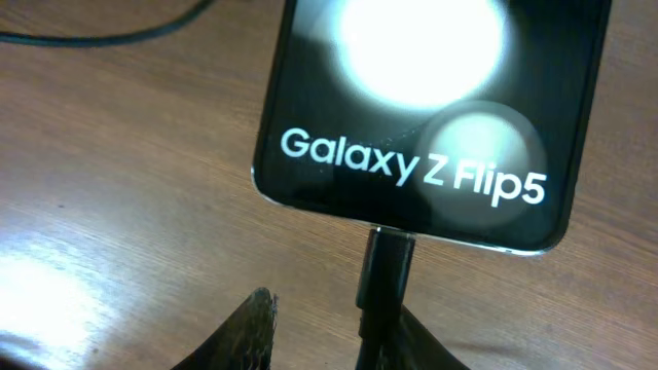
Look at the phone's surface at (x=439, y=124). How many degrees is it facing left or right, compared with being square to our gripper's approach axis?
Left by 4°.
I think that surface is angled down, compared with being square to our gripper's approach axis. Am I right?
No.
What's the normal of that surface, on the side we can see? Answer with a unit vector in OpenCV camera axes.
[-0.06, 0.00, -1.00]
